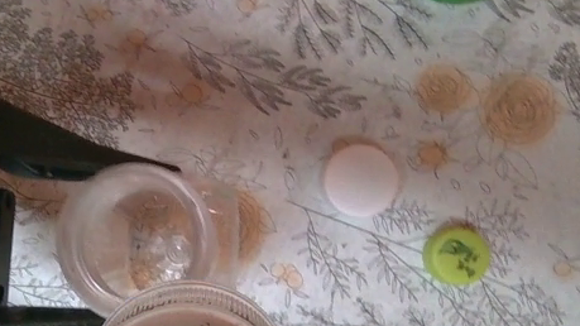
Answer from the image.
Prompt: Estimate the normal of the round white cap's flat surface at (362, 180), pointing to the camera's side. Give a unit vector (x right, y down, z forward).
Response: [0.14, -0.17, -0.98]

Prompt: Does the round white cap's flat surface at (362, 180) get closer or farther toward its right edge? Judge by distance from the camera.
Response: farther

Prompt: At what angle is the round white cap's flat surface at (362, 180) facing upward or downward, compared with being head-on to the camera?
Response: 8° up

